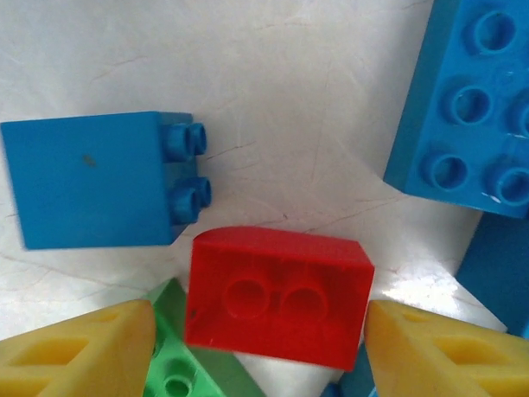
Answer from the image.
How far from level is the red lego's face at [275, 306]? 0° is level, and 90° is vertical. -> 7 degrees
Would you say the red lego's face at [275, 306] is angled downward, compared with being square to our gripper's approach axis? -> no
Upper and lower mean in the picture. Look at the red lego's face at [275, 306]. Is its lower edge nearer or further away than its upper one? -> further away
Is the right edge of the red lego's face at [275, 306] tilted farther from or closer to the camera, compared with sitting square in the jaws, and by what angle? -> closer by 5 degrees
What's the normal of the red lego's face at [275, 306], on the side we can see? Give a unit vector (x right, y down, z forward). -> [-0.06, 0.10, -0.99]
